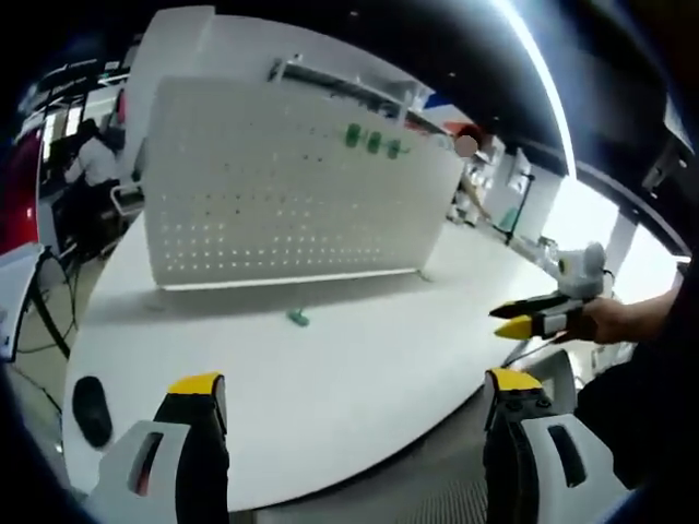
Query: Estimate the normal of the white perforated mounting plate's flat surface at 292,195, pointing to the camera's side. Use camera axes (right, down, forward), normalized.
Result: x=0.49, y=0.52, z=-0.70
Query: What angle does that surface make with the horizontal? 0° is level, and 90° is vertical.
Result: 90 degrees
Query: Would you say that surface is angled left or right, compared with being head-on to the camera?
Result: right
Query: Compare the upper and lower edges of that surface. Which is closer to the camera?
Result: the upper edge
